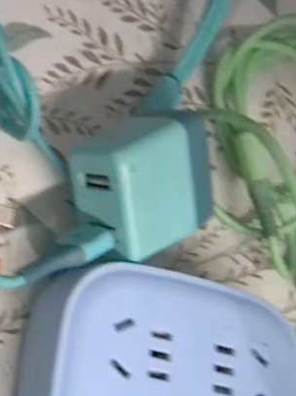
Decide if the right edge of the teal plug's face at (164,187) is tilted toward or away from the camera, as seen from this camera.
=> Away
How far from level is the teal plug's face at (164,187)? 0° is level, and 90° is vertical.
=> 21 degrees
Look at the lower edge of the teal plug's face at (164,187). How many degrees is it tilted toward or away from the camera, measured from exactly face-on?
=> Away by 7 degrees
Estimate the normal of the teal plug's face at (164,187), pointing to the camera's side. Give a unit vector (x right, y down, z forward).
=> (0.75, 0.09, -0.66)
